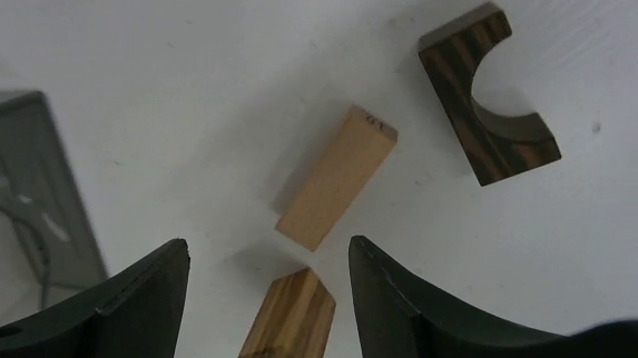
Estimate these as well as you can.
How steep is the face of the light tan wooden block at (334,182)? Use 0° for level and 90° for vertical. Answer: 1°
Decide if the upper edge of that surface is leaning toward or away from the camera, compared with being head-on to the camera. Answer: toward the camera
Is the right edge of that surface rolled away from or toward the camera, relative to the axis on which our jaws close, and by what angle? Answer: 16° toward the camera
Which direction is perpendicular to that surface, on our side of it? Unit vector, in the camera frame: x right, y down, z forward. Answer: x=-0.21, y=0.44, z=-0.87
